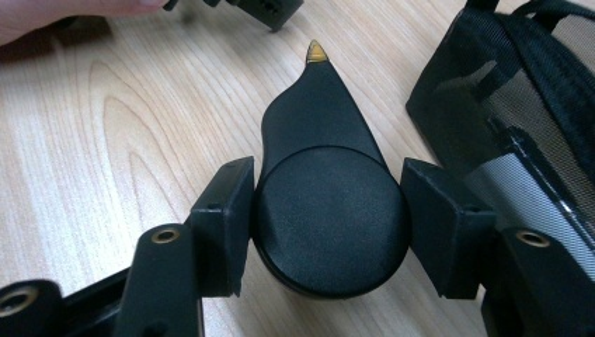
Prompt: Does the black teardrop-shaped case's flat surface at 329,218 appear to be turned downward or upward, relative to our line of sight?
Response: upward

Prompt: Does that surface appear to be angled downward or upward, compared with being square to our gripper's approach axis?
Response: upward

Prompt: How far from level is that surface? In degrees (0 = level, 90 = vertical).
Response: 5 deg

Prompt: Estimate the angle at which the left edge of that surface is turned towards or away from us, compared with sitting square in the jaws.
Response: 0 deg

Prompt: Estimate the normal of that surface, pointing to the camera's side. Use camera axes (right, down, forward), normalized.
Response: x=0.00, y=-0.40, z=-0.92

